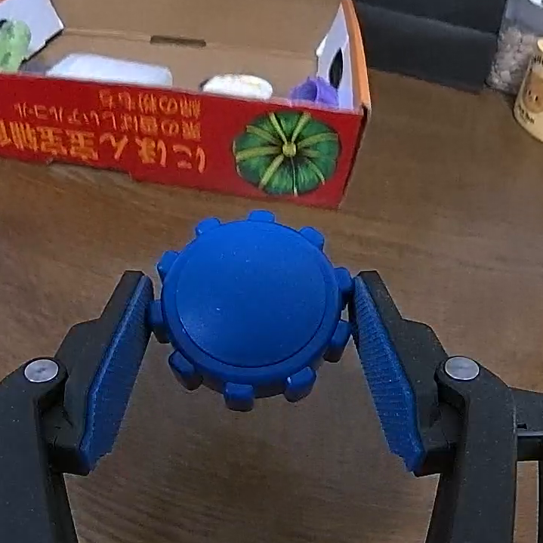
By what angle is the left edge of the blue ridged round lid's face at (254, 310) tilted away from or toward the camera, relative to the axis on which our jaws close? 0 deg
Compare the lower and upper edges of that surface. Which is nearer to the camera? the lower edge
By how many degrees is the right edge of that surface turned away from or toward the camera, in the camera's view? away from the camera by 1 deg
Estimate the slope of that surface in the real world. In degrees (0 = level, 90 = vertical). 16 deg
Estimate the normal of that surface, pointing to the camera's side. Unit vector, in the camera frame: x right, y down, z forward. x=0.05, y=-0.40, z=-0.91
